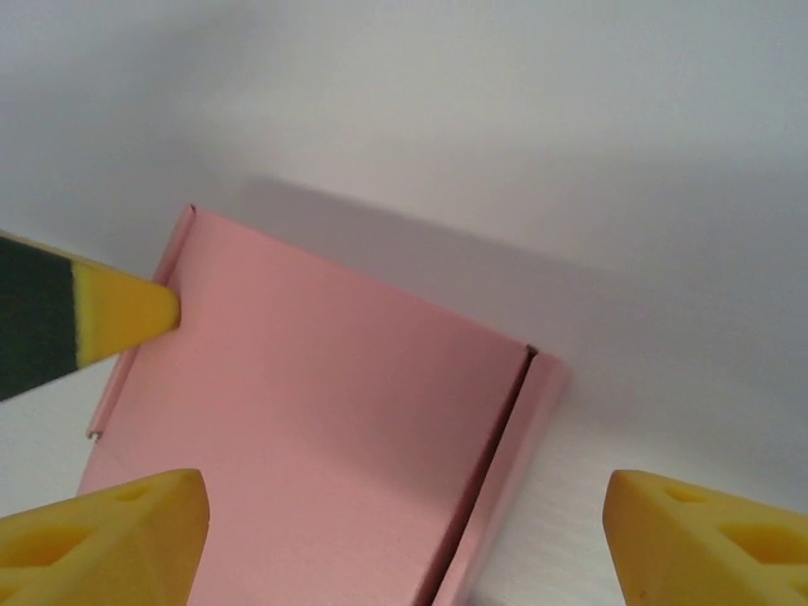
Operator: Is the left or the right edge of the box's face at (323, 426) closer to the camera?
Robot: The right edge.
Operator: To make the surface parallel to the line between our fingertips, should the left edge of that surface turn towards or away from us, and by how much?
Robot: Turn it 21° towards us.
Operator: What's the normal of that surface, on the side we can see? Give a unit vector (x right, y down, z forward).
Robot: (-0.38, -0.15, -0.91)
